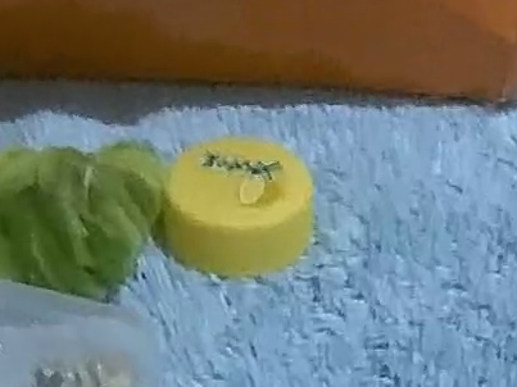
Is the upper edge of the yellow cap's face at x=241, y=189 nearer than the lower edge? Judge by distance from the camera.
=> No.
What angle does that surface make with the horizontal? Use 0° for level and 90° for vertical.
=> 2°.
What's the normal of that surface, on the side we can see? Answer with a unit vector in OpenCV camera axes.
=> [0.04, -0.77, -0.64]
